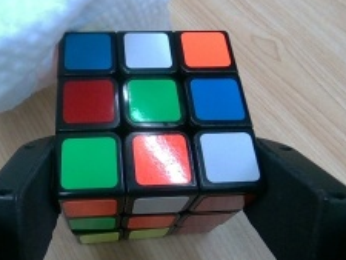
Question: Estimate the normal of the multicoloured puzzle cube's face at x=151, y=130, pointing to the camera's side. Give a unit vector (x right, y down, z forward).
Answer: [0.21, -0.40, -0.89]

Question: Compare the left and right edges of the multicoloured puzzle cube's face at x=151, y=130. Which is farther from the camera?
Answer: the right edge

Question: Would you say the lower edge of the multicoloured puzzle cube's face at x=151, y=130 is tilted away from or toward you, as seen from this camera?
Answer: toward

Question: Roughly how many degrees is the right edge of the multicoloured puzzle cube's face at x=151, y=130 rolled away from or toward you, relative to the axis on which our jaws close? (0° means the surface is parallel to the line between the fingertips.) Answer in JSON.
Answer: {"direction": "away", "degrees": 3}

